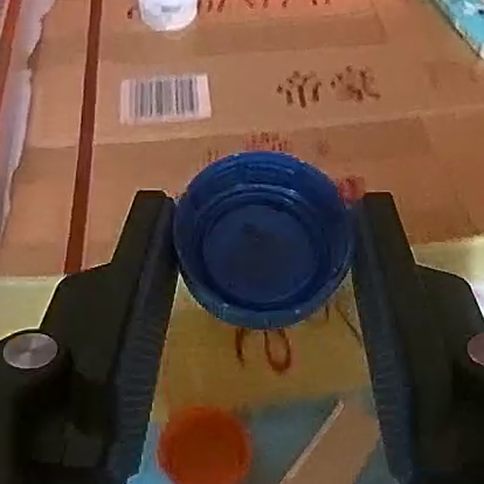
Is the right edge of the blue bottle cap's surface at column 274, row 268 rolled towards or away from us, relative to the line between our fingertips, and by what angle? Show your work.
Normal (right, down, forward): (0.07, -0.13, -0.99)
Line between the fingertips: (1.00, 0.01, -0.03)
Result: away by 5°
